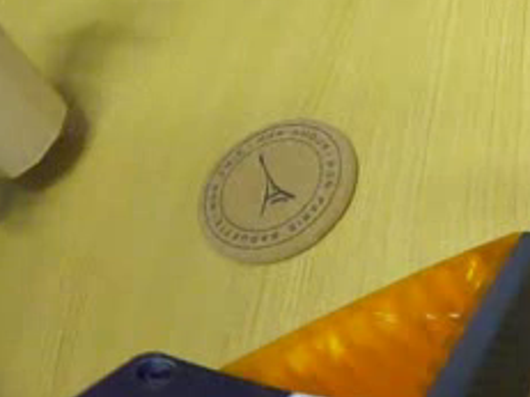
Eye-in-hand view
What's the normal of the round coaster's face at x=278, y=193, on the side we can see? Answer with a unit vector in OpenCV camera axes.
x=-0.55, y=-0.53, z=-0.64
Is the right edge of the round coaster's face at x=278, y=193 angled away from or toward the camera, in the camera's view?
Toward the camera.
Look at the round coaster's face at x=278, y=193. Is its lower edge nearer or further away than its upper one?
Nearer.
